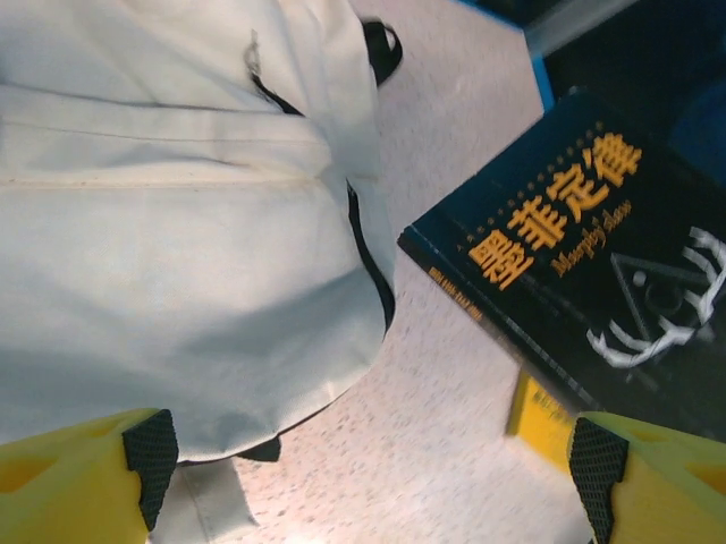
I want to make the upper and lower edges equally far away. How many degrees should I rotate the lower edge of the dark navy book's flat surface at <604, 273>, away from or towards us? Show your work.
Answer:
Normal (right, down, forward): (-0.07, -0.30, -0.95)
Result: Turn it 19 degrees away from us.
